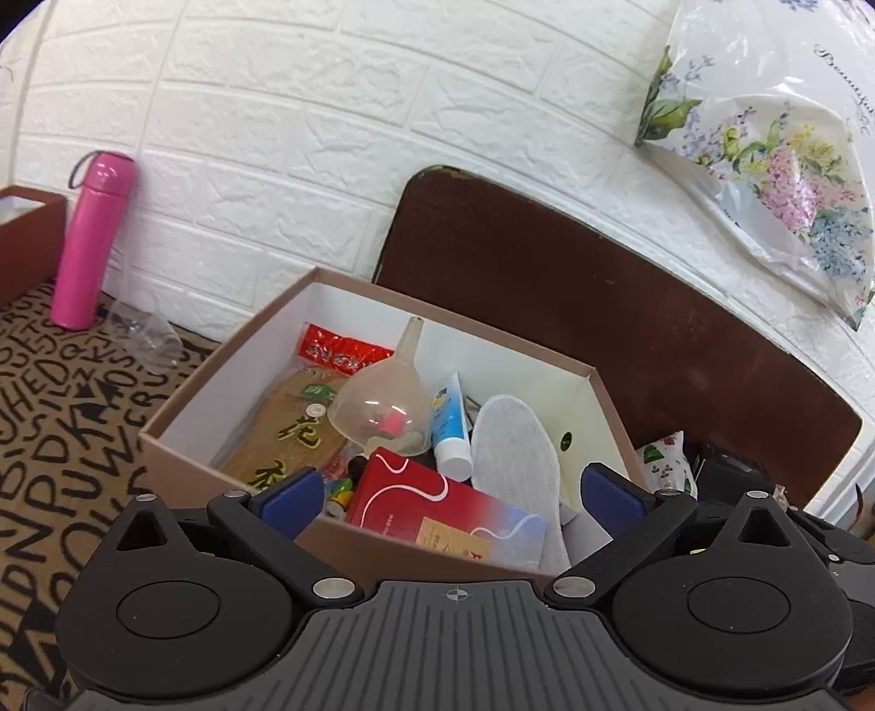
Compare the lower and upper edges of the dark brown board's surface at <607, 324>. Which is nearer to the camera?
The upper edge.

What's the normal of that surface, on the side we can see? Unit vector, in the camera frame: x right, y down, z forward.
(-0.06, 0.44, -0.89)

